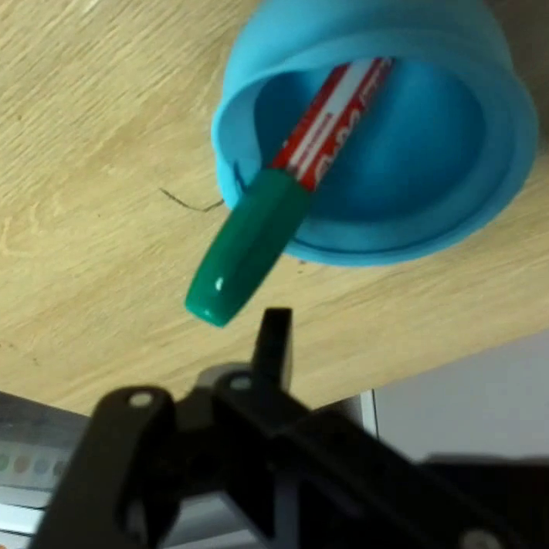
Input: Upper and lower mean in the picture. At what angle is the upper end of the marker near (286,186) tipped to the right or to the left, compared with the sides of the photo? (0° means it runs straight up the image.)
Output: Right by 33 degrees
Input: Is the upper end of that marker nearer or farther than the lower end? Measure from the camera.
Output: Farther
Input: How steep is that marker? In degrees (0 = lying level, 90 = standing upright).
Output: 51 degrees
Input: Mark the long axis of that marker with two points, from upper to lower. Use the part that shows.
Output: (376,46) and (201,319)
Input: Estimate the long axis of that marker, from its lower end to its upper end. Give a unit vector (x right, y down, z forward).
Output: [0.52, -0.84, 0.15]
